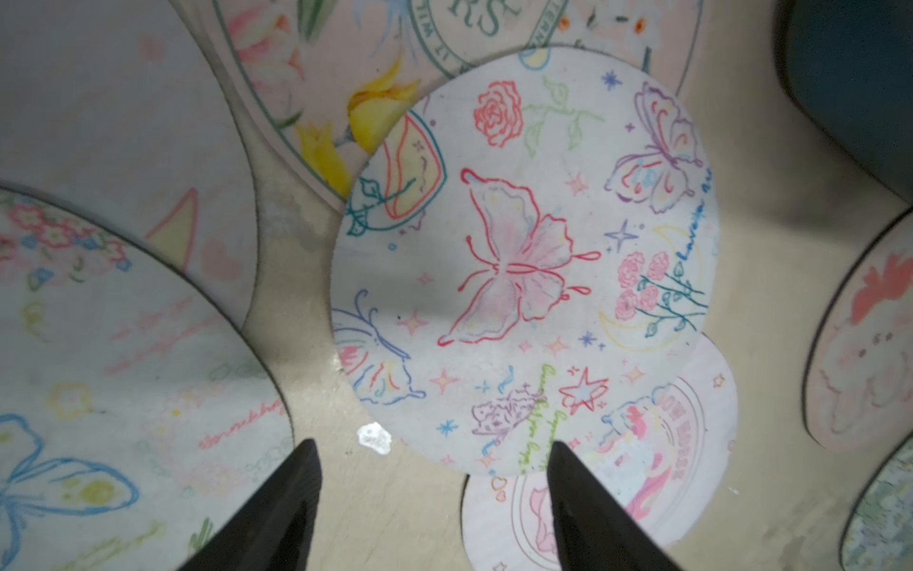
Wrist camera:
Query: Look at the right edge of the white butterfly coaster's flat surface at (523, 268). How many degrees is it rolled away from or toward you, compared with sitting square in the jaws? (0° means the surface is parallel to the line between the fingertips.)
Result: away from me by 15 degrees
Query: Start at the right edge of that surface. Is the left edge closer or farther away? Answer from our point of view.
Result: closer
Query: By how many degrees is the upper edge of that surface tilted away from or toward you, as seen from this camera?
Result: toward me by 15 degrees
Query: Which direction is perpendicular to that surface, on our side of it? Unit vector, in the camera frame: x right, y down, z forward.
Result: x=0.28, y=0.28, z=-0.92
